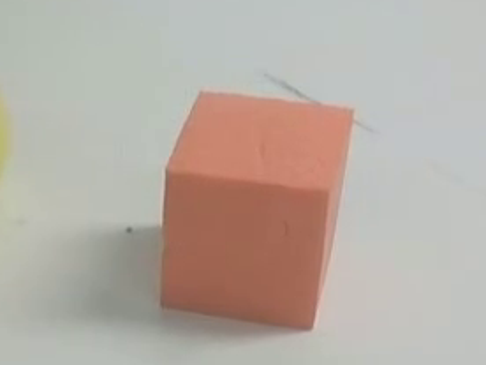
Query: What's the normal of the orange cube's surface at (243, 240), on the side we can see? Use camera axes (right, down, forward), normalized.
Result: x=-0.15, y=0.54, z=-0.82
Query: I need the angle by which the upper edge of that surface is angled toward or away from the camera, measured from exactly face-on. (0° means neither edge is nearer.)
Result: Toward by 35°
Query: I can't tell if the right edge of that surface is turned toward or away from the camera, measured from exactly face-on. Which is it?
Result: Toward
